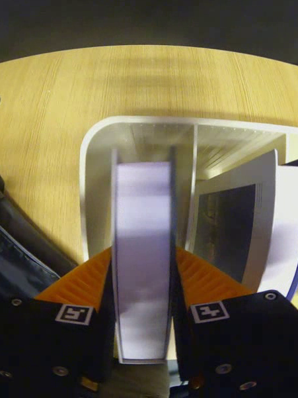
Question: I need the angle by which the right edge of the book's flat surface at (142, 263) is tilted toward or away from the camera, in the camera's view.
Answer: 2° away from the camera

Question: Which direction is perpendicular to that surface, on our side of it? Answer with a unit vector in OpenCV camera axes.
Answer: (0.06, -0.10, -0.99)

